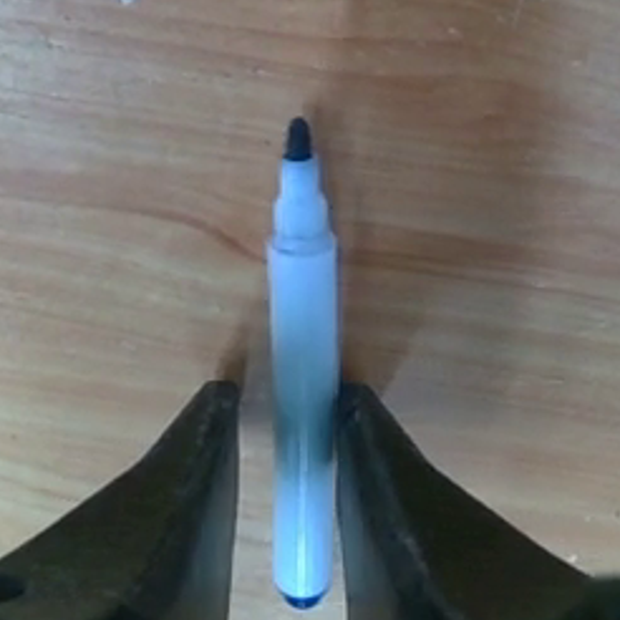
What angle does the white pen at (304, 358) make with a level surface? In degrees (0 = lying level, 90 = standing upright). 4 degrees.
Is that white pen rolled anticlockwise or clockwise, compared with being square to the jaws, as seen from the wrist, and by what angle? 1 degree anticlockwise.
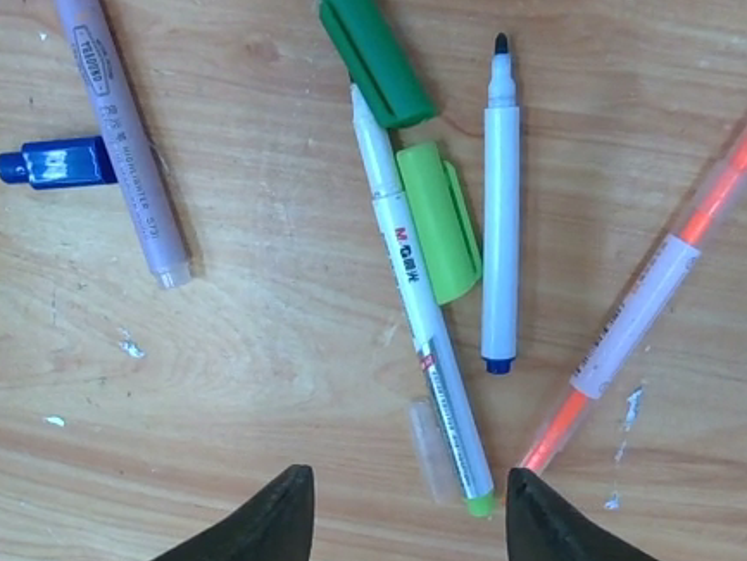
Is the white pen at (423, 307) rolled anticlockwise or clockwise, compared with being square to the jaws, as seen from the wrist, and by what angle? 20 degrees anticlockwise.
